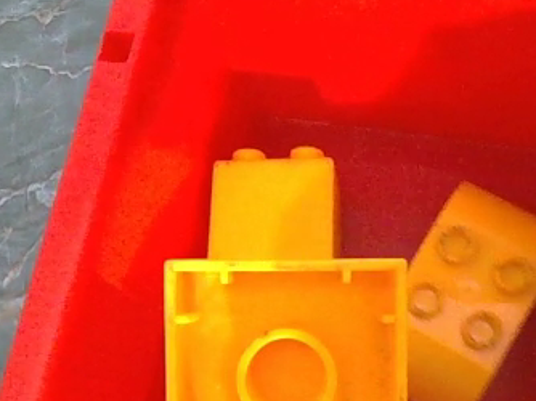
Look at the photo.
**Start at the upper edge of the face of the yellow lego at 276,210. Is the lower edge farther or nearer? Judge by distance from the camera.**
nearer

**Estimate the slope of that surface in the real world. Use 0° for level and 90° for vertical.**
6°

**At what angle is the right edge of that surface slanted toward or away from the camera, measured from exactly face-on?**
toward by 5°

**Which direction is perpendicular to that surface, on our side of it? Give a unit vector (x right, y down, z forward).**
x=-0.10, y=-0.34, z=-0.94

